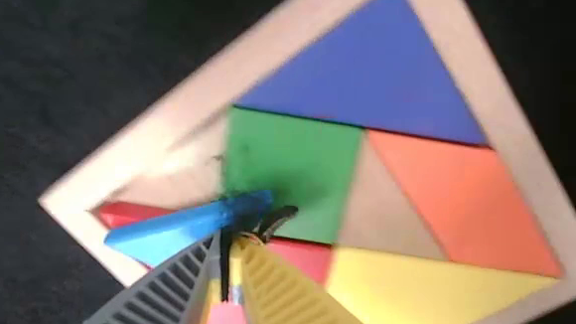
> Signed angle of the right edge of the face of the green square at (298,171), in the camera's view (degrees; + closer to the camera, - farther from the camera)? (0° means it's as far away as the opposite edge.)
-4
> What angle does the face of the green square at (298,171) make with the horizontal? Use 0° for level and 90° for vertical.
3°
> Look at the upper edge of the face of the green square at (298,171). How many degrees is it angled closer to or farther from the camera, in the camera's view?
closer to the camera by 25°
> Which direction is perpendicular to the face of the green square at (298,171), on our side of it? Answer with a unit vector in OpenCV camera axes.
[0.05, 0.40, -0.92]
